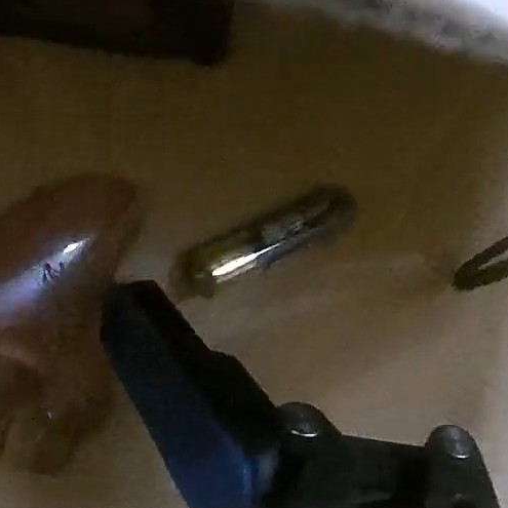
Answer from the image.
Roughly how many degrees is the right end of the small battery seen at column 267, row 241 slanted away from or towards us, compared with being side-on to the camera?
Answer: 36° away
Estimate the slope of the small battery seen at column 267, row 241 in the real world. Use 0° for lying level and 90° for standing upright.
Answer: 3°
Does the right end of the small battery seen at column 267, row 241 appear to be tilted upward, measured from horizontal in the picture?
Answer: Yep
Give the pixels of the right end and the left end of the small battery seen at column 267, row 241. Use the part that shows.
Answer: column 352, row 196 and column 178, row 281
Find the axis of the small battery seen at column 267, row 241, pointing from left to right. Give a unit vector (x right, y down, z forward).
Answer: x=0.76, y=-0.33, z=0.56
